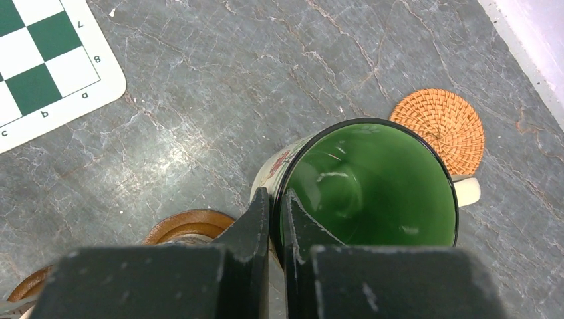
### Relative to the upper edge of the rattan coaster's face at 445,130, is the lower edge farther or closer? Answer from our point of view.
Closer.

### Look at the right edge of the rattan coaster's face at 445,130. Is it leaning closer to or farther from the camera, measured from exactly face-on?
Farther from the camera.

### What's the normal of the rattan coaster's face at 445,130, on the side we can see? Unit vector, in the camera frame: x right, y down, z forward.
x=0.07, y=-0.08, z=-0.99

